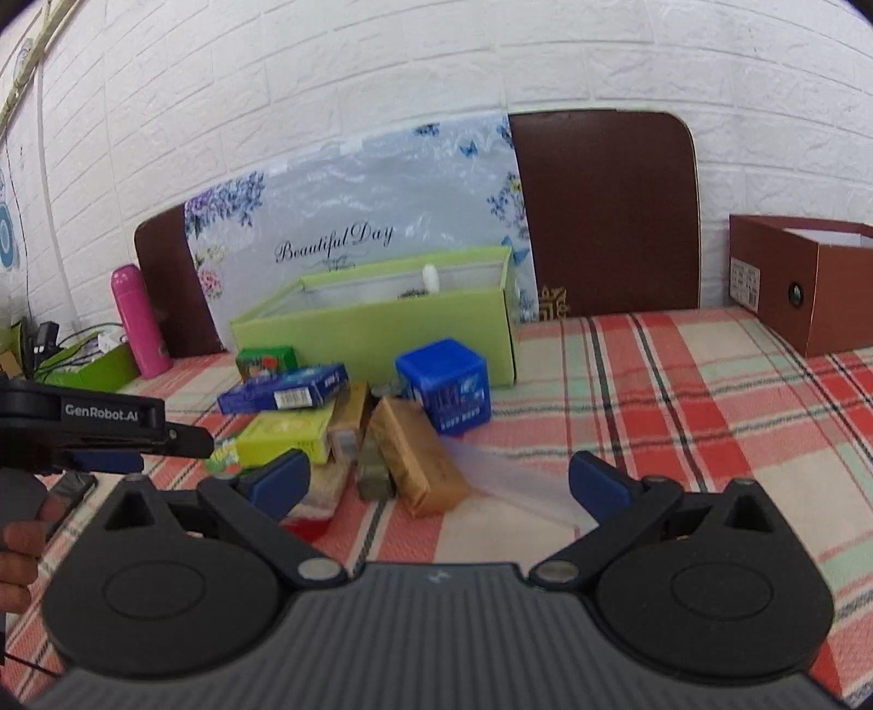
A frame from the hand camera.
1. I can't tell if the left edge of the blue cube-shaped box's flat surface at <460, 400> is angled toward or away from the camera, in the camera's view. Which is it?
toward
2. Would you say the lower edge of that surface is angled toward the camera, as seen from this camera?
no
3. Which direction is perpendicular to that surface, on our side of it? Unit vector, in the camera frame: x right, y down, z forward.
[0.48, 0.32, -0.82]
